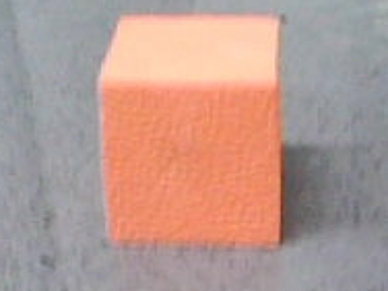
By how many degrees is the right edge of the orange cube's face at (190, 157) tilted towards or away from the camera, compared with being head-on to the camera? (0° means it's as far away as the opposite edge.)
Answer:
4° towards
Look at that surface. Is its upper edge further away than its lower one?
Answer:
no
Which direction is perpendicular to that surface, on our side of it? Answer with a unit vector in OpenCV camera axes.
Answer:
[-0.06, 0.45, -0.89]
